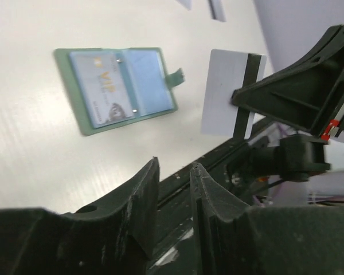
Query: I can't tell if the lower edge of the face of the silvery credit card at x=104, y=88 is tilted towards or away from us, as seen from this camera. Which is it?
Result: Towards
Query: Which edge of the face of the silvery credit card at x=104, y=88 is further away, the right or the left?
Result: The right edge
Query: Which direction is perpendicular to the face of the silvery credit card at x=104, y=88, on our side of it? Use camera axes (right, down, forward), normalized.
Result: [0.64, -0.14, -0.75]
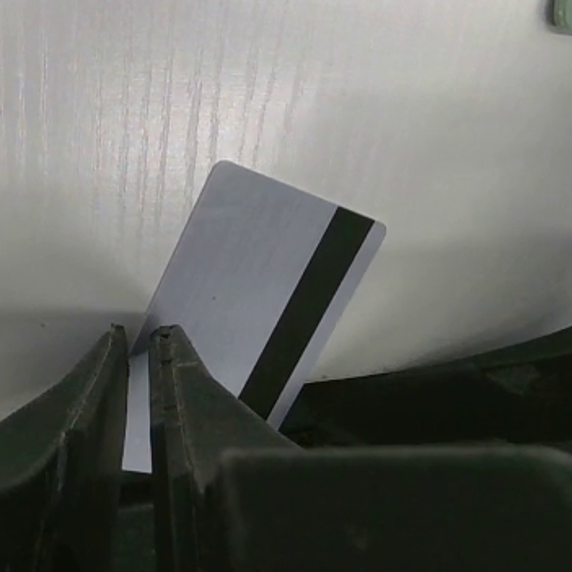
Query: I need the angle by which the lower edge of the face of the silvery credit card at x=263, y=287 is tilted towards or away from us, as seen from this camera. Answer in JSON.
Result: {"direction": "away", "degrees": 30}
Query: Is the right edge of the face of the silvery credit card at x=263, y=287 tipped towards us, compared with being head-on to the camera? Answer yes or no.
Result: No
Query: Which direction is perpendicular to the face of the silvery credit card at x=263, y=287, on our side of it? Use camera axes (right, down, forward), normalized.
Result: [0.47, 0.45, -0.76]
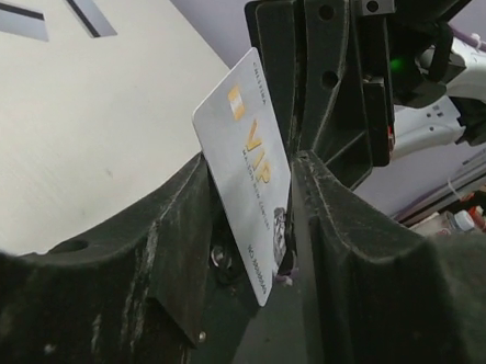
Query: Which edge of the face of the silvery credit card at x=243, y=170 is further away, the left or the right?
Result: The right edge
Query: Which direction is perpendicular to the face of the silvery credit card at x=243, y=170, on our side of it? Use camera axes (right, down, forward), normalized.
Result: [0.89, 0.01, -0.46]
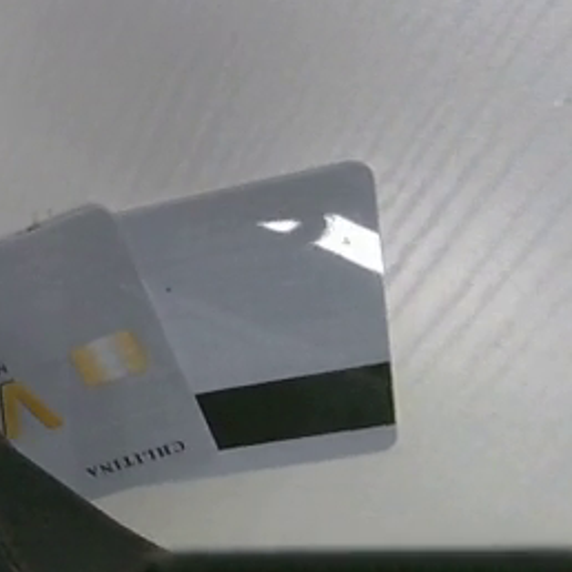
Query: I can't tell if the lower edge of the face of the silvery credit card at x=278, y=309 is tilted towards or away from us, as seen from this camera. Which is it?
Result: Away
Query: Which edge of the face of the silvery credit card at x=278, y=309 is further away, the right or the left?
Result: The right edge
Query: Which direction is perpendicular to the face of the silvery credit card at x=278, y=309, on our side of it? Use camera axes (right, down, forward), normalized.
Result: [0.23, 0.45, -0.86]
